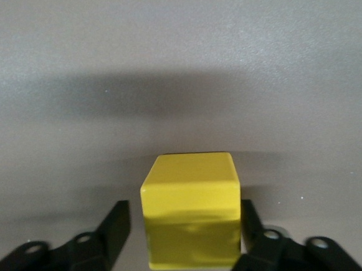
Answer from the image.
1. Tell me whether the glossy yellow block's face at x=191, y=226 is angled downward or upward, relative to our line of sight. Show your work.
Normal (right, down, forward): [-0.12, 0.21, -0.97]
Result: downward
